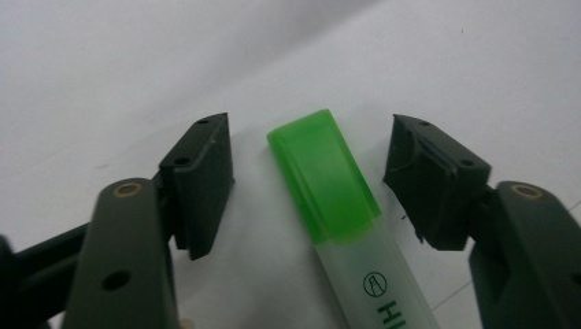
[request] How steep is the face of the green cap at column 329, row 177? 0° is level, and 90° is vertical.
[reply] 2°
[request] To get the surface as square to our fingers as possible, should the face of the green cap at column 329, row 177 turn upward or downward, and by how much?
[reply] Turn it 31° downward
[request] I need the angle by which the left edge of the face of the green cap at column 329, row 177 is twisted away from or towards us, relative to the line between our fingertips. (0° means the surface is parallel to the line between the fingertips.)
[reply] 2° towards us
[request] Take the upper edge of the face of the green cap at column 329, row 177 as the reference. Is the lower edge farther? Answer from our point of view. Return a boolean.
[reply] False
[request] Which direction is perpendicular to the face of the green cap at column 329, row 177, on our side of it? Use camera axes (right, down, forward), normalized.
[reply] [0.03, -0.23, -0.97]
